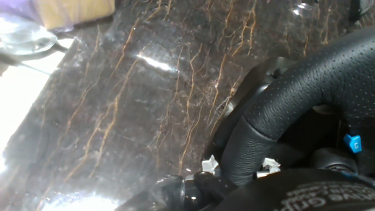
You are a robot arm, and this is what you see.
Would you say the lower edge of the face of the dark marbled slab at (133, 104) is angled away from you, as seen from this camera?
No.
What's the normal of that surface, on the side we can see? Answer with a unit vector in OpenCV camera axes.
[0.21, -0.40, -0.89]
